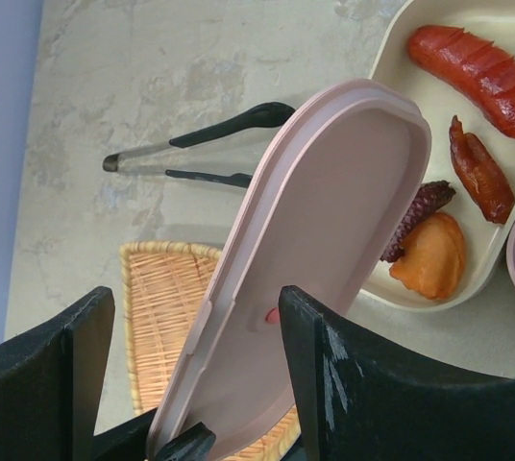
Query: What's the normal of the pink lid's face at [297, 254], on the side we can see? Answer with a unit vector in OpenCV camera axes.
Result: (0.68, 0.45, -0.58)
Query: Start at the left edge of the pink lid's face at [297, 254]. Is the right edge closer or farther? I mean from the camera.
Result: farther
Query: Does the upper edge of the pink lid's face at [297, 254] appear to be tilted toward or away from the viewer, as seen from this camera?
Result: toward
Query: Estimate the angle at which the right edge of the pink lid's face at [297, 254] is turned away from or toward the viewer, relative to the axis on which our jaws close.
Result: away by 37°
